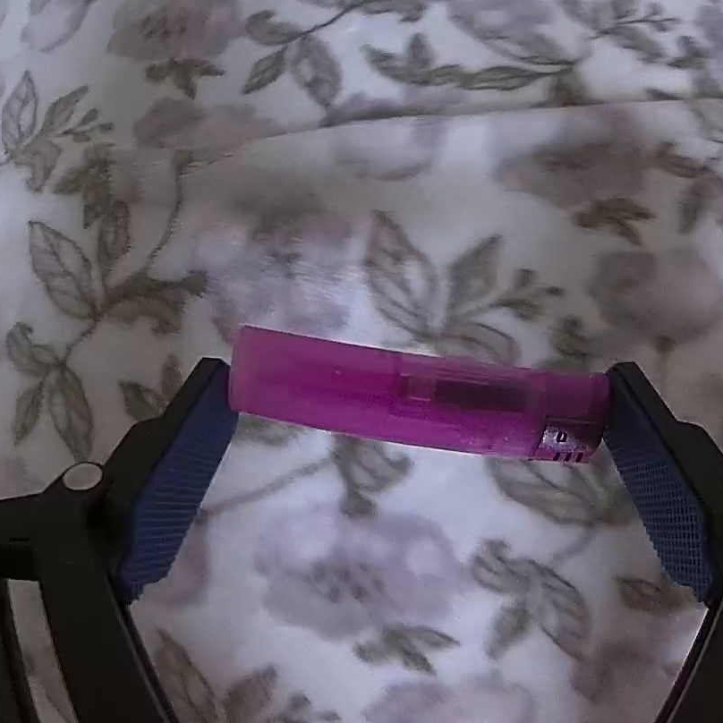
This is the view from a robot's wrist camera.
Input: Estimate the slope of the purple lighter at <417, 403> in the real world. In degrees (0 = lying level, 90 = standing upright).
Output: 1°
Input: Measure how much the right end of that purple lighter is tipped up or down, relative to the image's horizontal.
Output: 9° down
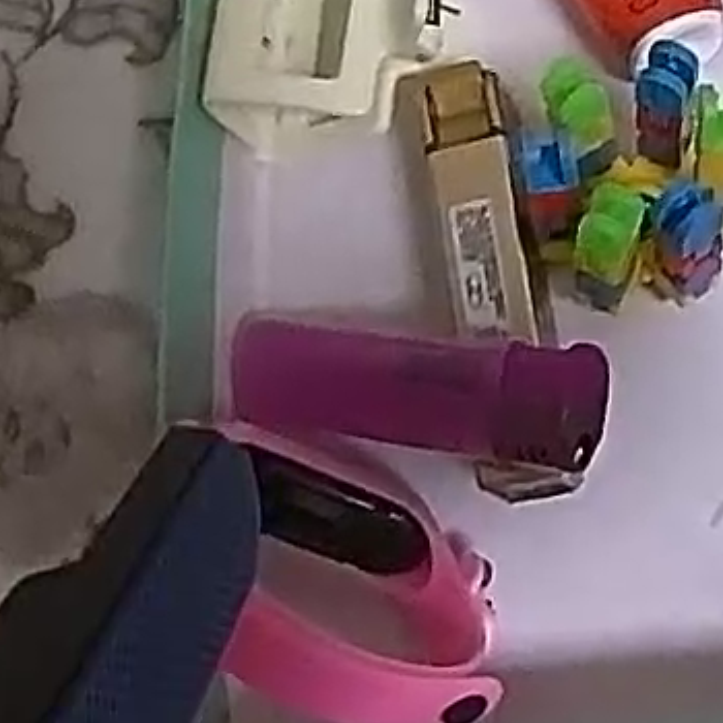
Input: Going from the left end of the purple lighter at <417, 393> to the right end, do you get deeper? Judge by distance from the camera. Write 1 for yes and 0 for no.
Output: 0
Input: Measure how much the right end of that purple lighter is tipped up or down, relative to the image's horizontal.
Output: 9° down
